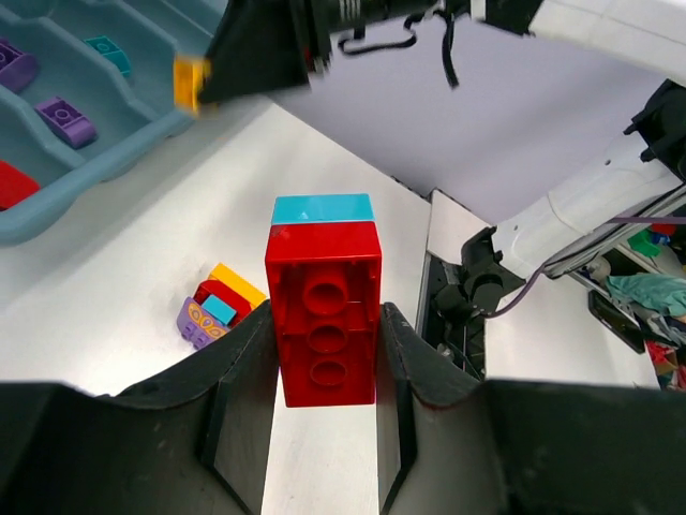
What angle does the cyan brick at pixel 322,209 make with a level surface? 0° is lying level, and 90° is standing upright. 31°.
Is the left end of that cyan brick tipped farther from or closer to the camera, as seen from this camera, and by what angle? 3° farther.
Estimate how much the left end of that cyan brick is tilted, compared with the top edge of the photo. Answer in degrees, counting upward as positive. -2
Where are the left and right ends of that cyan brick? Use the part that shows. 271,211 and 374,207
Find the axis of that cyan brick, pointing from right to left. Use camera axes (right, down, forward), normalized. [-1.00, 0.04, 0.00]
